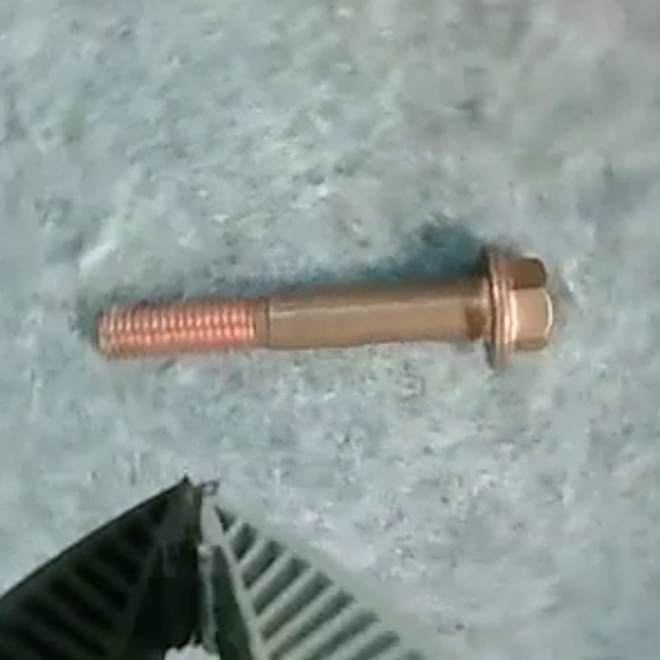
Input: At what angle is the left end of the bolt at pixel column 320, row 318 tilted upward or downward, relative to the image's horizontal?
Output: 4 deg down
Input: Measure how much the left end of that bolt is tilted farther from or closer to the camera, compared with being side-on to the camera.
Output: 3 deg farther
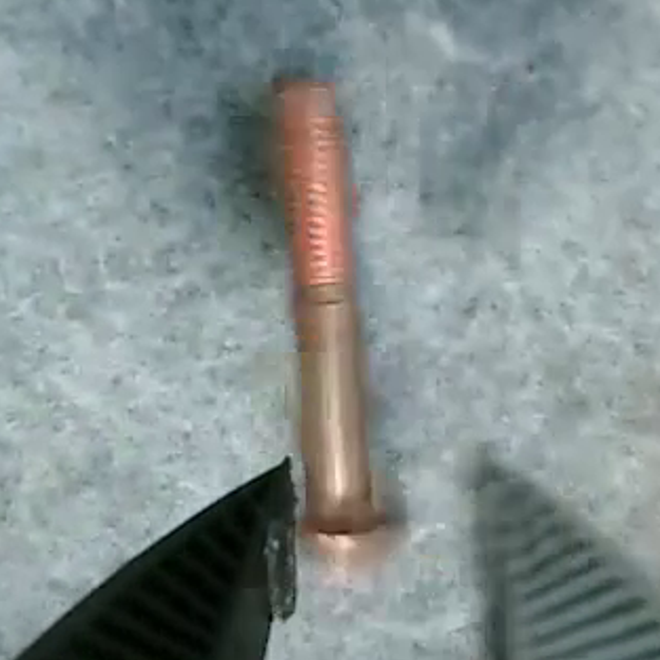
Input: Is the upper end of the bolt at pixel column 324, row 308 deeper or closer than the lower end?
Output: closer
